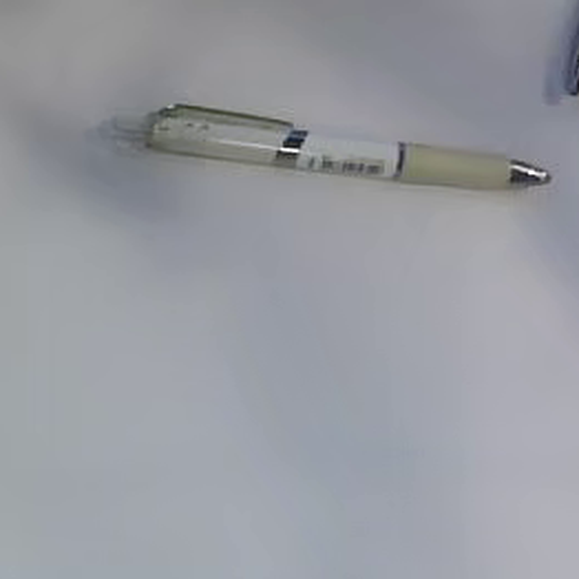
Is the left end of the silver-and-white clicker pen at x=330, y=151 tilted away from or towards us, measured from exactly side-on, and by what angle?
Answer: 12° towards us
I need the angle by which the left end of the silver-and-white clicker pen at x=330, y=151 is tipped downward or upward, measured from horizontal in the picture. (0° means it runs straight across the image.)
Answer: 9° upward
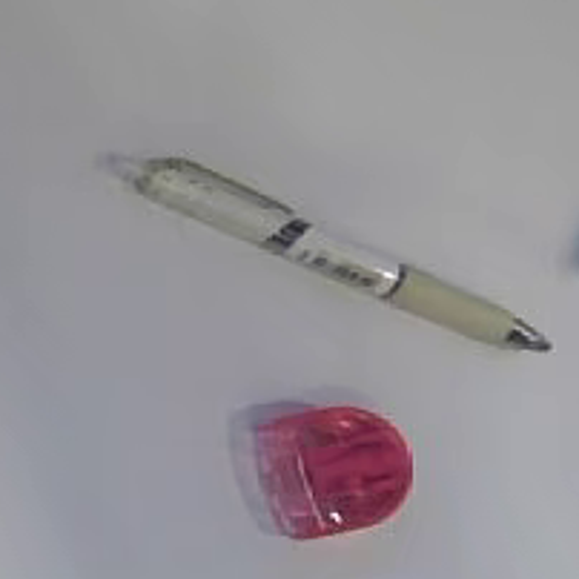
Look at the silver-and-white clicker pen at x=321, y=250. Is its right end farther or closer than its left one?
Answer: farther
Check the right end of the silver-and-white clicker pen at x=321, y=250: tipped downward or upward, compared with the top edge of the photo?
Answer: downward
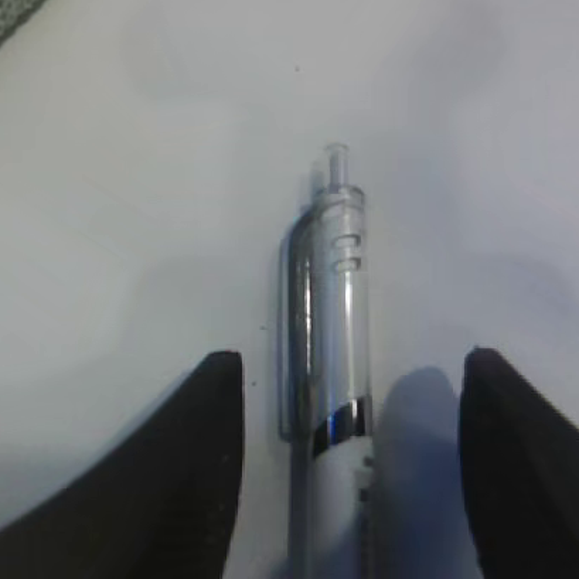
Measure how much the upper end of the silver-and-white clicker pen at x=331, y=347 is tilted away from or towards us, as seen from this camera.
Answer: 20° away from us
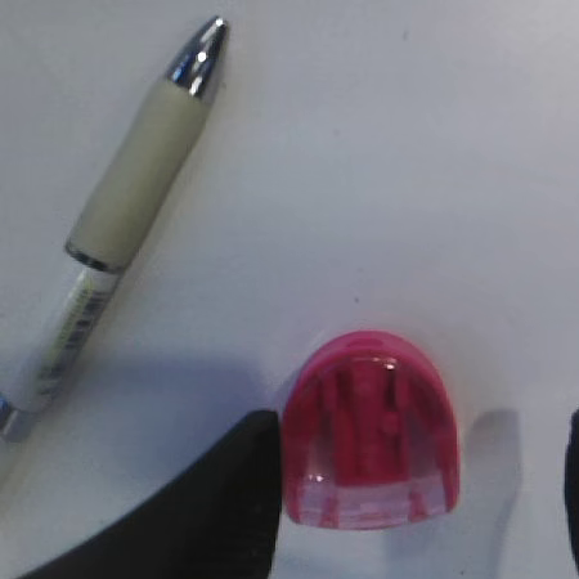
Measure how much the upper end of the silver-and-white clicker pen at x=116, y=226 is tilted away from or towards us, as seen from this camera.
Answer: 13° towards us
